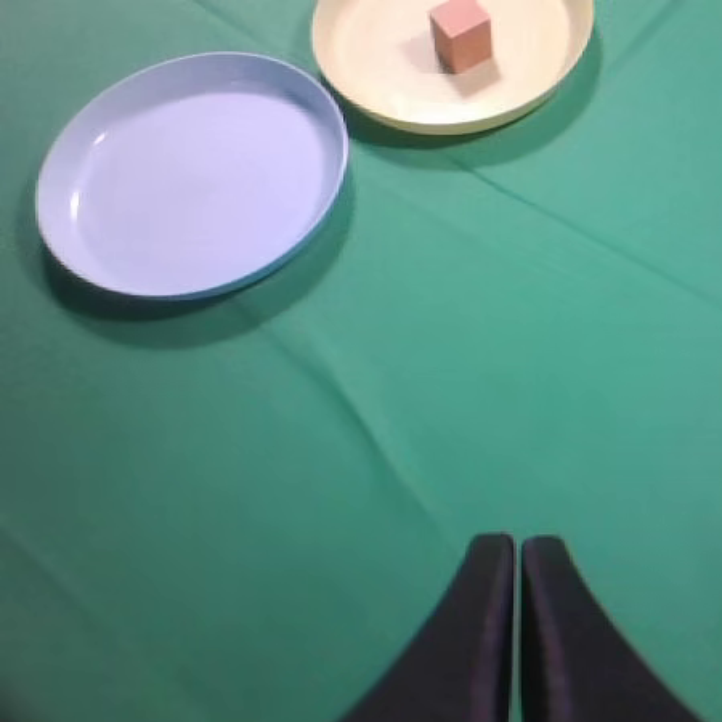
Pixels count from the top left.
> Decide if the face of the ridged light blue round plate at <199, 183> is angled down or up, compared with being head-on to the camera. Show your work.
Normal (right, down, forward): (-0.24, -0.43, -0.87)
Result: Up.
